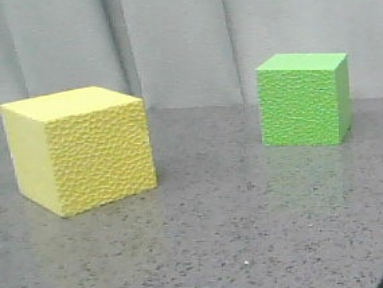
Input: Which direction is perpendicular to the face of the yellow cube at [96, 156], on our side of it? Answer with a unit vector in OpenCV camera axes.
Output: (0.53, 0.19, -0.83)
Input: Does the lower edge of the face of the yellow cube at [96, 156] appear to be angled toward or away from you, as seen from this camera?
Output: Away from me.
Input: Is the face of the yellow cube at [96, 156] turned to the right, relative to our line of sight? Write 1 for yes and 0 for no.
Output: 1
